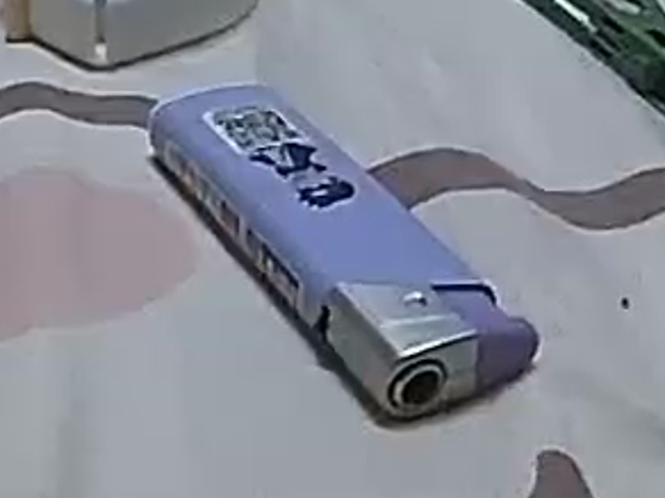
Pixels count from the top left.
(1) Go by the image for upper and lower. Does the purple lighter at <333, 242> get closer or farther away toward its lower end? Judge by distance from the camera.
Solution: Closer
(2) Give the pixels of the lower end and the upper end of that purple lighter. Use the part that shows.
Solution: <485, 404> and <177, 86>
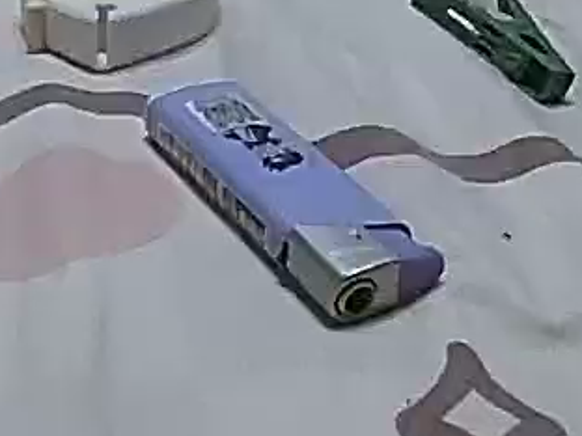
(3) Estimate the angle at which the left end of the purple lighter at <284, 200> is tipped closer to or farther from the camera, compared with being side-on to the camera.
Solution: 43° farther from the camera
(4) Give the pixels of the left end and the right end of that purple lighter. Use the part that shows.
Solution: <157, 89> and <409, 314>
